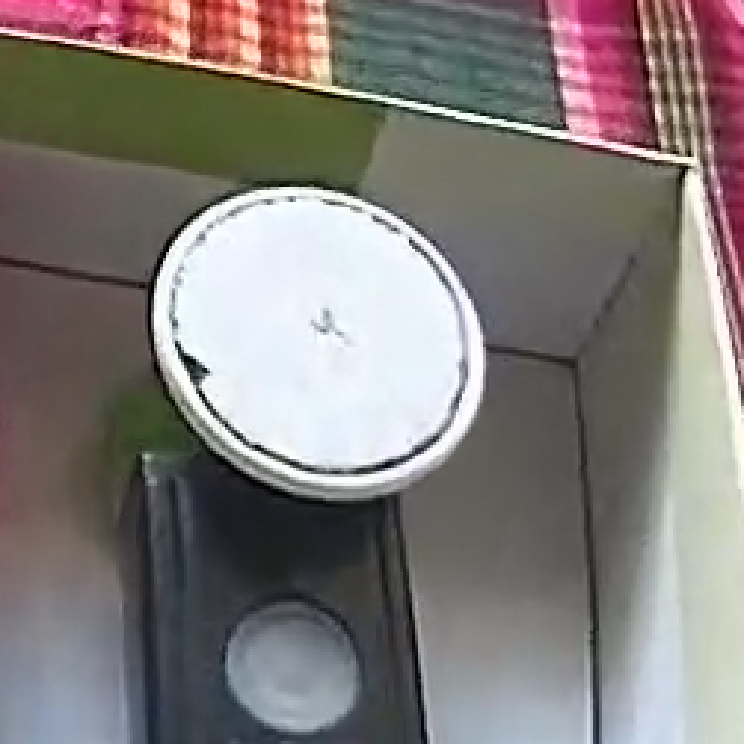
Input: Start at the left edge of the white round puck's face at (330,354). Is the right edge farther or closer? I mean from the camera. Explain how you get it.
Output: Normal (right, down, forward): x=0.29, y=-0.52, z=-0.80
Result: farther
